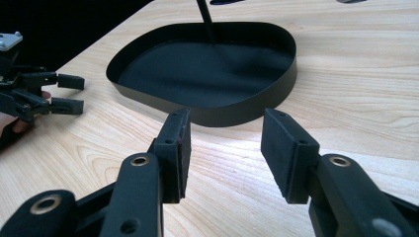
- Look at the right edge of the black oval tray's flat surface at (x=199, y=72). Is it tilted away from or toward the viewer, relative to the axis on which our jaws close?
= toward
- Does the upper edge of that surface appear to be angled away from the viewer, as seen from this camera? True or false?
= true
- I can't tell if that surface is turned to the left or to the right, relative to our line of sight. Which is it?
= left
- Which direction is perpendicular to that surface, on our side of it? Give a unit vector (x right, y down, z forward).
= x=-0.33, y=-0.64, z=-0.69
